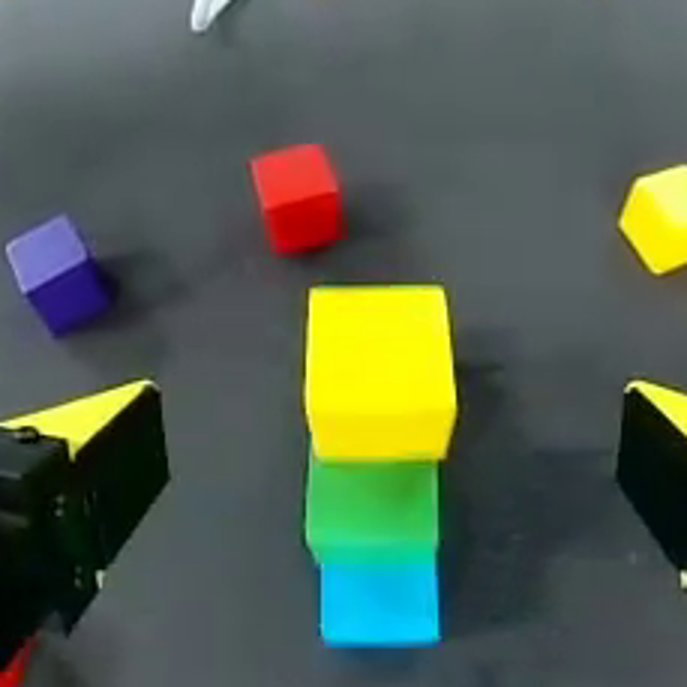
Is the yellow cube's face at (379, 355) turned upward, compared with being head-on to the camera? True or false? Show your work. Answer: Normal (right, down, forward): x=-0.06, y=-0.52, z=-0.85
Result: True.
